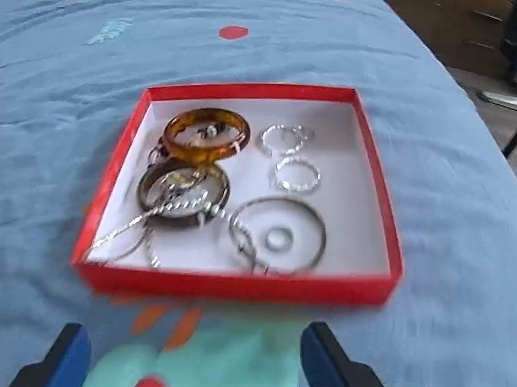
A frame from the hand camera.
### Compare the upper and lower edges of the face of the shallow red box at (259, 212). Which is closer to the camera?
Lower.

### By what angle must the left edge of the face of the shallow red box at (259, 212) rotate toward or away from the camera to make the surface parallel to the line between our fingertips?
Turn it 7° toward the camera.

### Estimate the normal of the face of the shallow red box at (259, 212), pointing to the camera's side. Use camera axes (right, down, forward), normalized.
x=0.01, y=-0.67, z=-0.74

